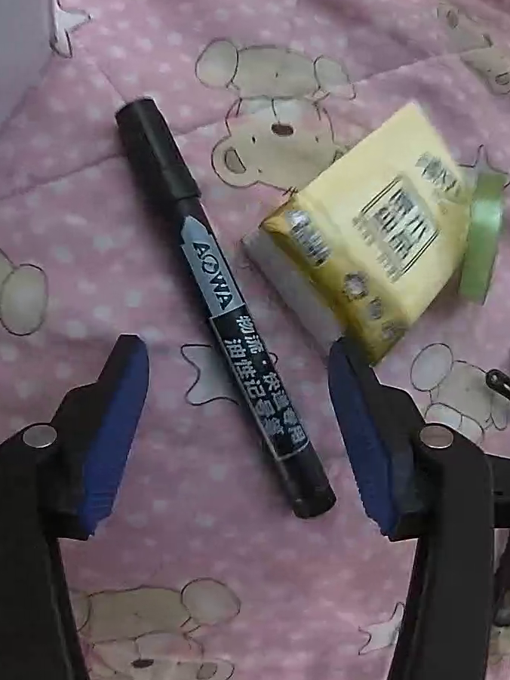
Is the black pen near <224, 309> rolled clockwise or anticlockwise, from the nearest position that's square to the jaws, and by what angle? 27 deg anticlockwise
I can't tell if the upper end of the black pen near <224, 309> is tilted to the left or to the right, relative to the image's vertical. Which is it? to the left
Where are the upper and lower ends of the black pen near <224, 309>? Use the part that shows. <131, 102> and <324, 512>
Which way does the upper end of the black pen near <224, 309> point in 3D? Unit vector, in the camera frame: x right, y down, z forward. x=-0.42, y=-0.90, z=-0.12
